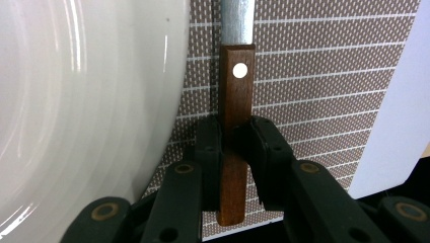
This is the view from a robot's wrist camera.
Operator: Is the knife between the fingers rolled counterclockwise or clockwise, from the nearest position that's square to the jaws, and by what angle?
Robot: 0 degrees
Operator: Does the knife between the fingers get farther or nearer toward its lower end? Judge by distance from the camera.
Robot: farther
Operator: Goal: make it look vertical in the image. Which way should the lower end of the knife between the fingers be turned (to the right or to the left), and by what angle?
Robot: turn it to the right by 2 degrees
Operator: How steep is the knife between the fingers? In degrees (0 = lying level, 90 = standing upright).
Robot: 5 degrees
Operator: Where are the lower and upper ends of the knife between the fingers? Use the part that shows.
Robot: column 229, row 225 and column 237, row 0
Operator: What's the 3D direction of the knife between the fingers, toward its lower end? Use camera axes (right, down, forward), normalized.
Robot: (0.00, 0.93, 0.38)
